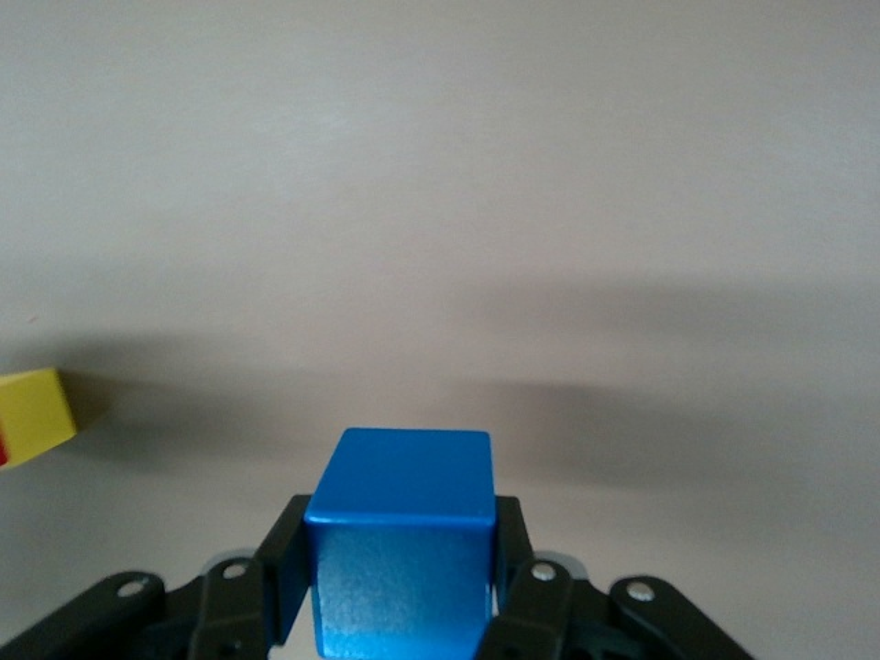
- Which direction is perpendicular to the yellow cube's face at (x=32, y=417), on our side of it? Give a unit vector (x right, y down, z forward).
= (0.98, -0.13, -0.12)
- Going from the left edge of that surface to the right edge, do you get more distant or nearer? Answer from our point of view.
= More distant.
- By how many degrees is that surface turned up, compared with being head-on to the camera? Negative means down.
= 6
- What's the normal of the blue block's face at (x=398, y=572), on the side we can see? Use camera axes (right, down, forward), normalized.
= (-0.03, 0.23, -0.97)
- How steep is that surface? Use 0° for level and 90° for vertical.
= 5°.
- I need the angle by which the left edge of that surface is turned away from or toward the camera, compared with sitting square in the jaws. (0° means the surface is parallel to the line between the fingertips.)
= 2° away.
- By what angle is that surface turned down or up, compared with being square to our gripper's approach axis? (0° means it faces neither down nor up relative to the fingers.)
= 7° down.
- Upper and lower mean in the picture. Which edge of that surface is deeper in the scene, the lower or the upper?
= Lower.
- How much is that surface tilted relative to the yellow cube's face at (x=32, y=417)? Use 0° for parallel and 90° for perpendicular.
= 87°.
